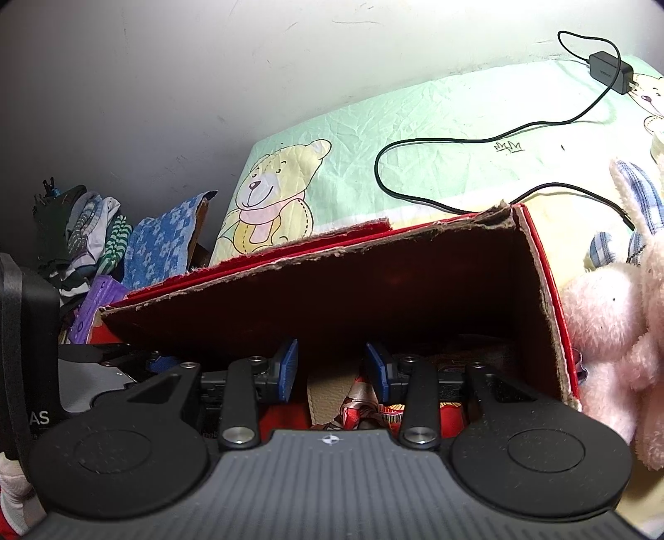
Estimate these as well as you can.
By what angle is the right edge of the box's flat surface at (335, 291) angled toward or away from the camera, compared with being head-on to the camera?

Toward by 5 degrees.

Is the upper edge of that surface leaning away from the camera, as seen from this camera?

No.

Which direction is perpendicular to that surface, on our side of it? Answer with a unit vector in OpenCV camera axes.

[-0.05, 0.79, -0.61]

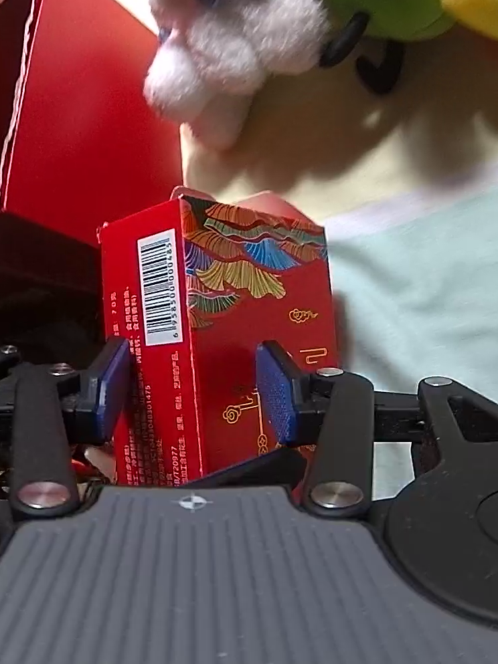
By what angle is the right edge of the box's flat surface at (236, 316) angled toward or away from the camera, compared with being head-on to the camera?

Away by 48 degrees.

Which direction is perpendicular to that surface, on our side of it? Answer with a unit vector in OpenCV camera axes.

[0.76, -0.07, -0.65]

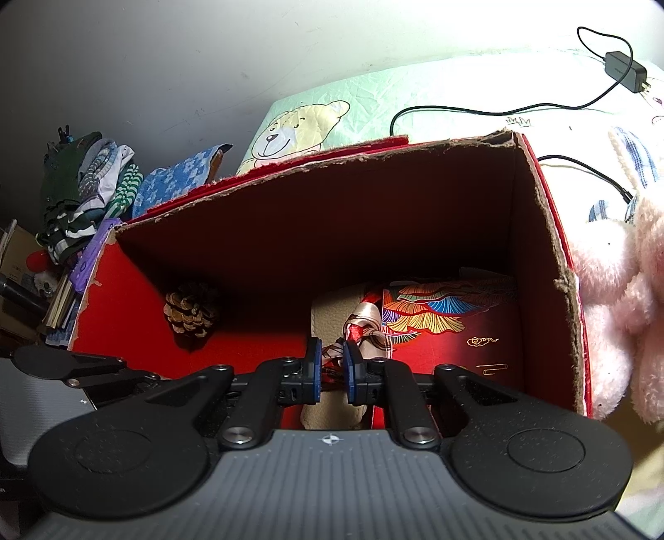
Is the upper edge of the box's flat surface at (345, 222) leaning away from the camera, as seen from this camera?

No.

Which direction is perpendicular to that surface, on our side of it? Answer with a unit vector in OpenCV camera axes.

[-0.13, 0.85, -0.51]

